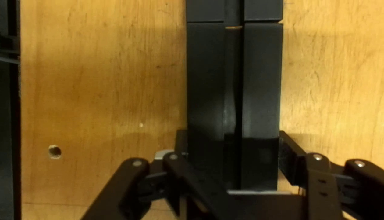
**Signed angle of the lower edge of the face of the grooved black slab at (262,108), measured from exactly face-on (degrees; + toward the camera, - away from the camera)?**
-6

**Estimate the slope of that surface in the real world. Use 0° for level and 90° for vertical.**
2 degrees.

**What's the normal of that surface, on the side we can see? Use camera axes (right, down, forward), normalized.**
x=0.00, y=0.10, z=-0.99

